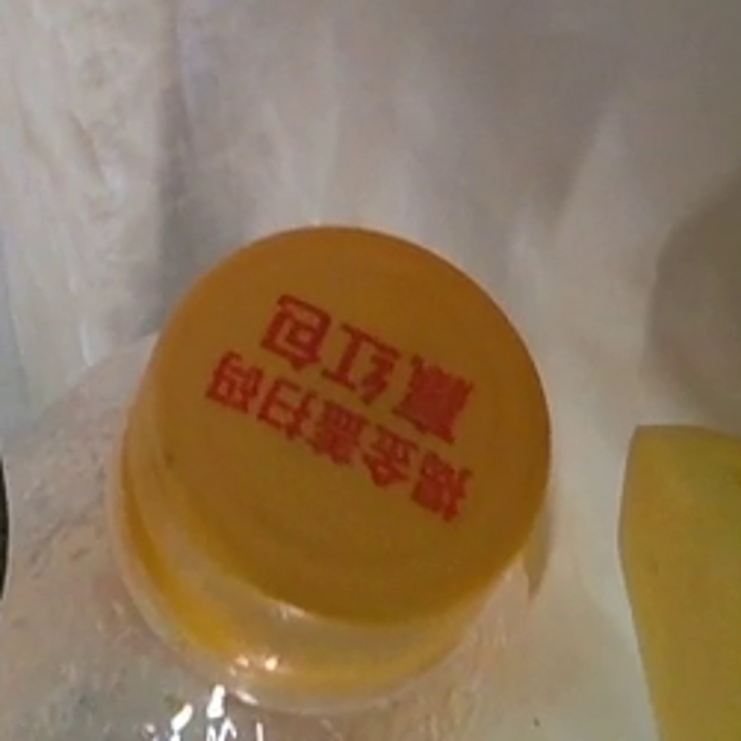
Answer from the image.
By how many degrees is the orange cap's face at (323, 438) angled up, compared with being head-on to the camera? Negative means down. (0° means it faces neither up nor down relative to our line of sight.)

17

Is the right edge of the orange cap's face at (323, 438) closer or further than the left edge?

Further

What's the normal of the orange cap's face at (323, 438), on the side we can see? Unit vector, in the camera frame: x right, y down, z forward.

(0.17, -0.34, -0.92)

